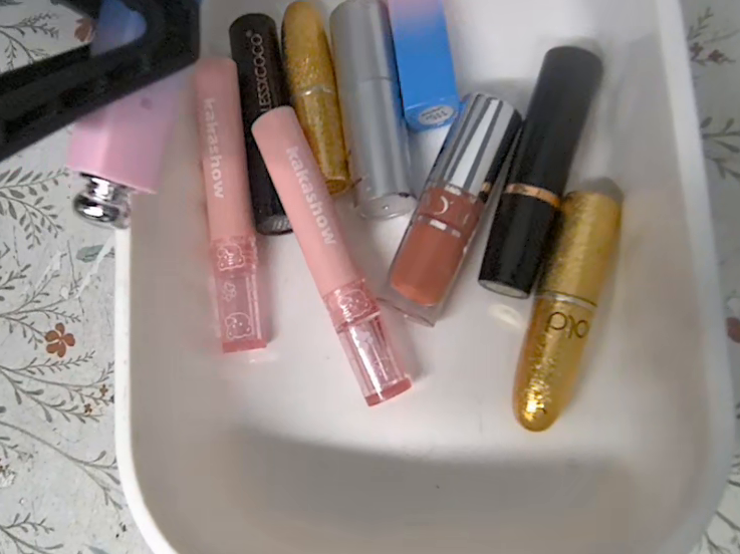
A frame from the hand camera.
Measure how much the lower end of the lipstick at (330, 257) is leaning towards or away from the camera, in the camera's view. towards the camera by 9°
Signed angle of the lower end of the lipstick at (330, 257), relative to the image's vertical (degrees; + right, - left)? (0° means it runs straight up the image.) 22
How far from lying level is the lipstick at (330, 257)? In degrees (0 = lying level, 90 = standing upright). 11°
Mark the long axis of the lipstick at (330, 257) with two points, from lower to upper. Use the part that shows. (388, 399) and (271, 111)
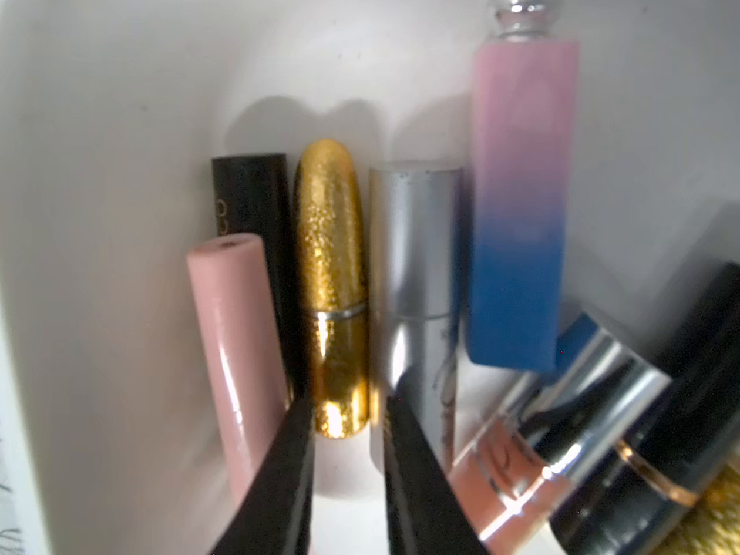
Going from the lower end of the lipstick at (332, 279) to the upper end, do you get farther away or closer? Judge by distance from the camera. closer
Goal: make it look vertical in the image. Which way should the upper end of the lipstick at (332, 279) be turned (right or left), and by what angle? turn it right by 4°
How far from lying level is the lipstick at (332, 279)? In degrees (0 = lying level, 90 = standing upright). 3°
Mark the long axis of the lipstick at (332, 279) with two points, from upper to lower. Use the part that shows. (323, 139) and (342, 437)
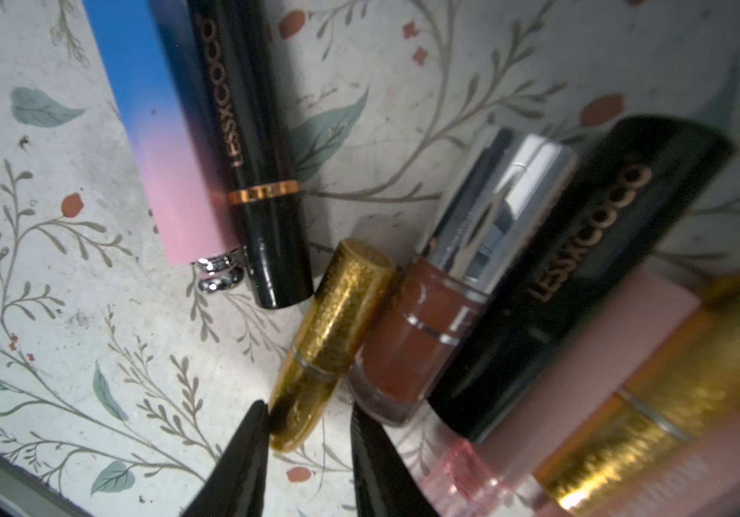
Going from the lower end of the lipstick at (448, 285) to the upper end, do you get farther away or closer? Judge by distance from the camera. closer
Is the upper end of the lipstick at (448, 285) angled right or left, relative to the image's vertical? right
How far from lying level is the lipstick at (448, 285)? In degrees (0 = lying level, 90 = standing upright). 1°
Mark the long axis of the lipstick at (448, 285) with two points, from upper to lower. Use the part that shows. (535, 134) and (372, 417)
